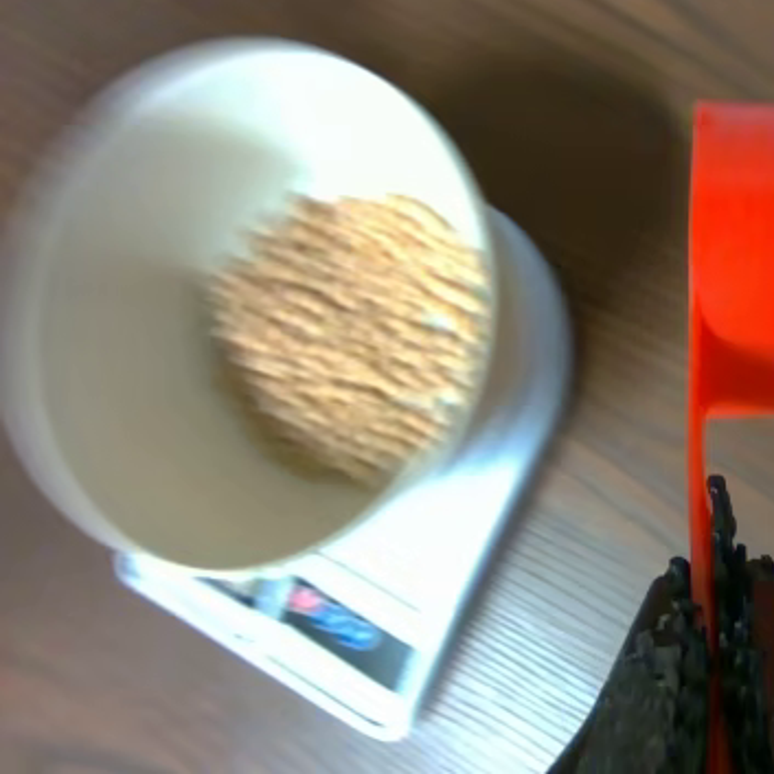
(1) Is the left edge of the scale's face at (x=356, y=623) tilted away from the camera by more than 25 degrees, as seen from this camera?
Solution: Yes
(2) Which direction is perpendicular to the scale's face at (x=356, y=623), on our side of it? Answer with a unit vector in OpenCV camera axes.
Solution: [-0.56, 0.04, -0.83]
